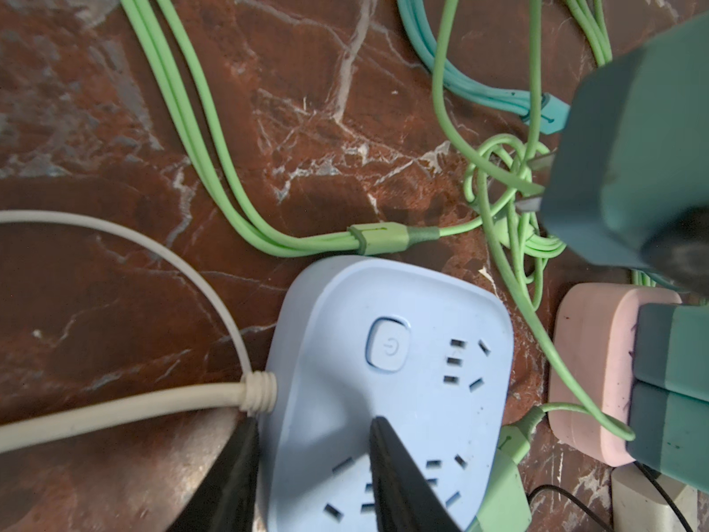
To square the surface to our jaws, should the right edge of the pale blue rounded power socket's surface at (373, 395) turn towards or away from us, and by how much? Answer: Turn it towards us by 21 degrees
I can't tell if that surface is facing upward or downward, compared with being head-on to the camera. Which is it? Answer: Downward
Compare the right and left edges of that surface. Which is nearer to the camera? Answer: The left edge
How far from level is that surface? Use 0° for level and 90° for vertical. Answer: 2 degrees
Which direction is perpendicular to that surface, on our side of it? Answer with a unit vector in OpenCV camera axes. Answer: [0.50, 0.07, -0.87]
